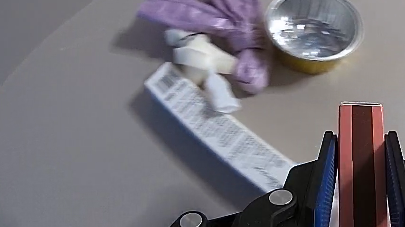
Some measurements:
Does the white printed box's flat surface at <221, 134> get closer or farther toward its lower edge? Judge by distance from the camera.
Closer.
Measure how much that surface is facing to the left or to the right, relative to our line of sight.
10 deg left.
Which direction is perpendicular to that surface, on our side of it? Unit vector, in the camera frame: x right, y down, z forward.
[-0.20, -0.45, -0.87]
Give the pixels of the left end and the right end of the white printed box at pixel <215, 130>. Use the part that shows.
<151, 72> and <283, 181>
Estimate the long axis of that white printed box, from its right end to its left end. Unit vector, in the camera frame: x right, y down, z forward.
[-0.70, -0.56, 0.45]
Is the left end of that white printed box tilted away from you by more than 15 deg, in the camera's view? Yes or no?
Yes.
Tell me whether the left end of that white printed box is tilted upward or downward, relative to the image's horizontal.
Up.
